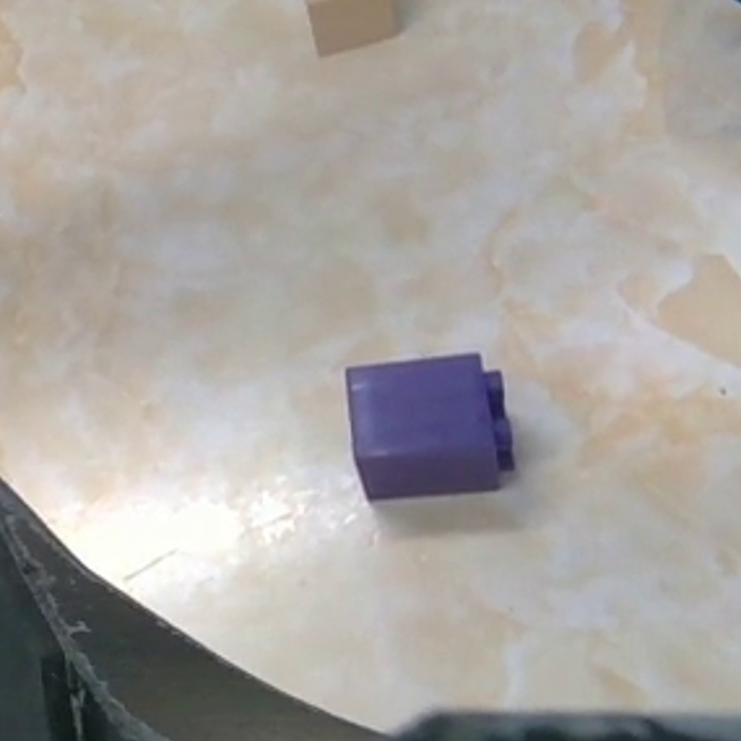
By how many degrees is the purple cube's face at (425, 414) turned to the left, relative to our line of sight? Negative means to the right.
2
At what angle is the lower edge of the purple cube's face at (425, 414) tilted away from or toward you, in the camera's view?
toward by 22°
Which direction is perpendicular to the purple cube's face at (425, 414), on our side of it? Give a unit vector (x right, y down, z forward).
x=-0.07, y=-0.41, z=-0.91
